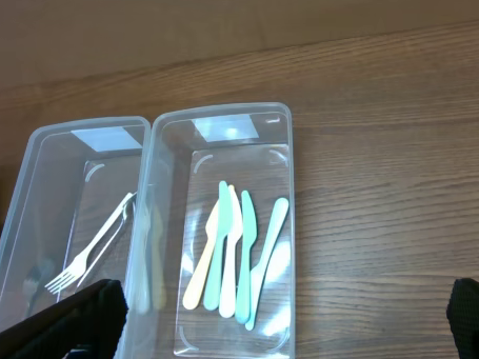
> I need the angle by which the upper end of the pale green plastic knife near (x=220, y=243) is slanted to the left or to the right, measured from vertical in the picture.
To the right by 9°.
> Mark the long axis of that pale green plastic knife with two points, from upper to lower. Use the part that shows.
(x=229, y=182) and (x=209, y=310)
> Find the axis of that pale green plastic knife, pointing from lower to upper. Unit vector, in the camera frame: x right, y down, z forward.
[0.13, -0.95, 0.29]
